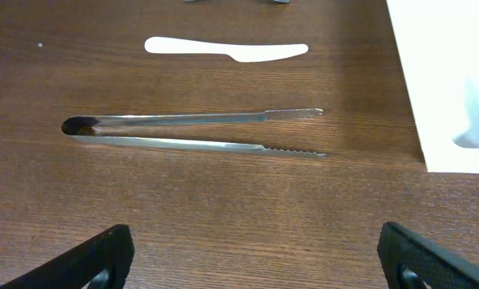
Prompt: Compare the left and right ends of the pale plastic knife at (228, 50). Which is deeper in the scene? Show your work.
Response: Ends: left (144, 44); right (307, 56)
Axis, right to left (right, down, forward): (-0.96, -0.14, 0.25)
Result: left

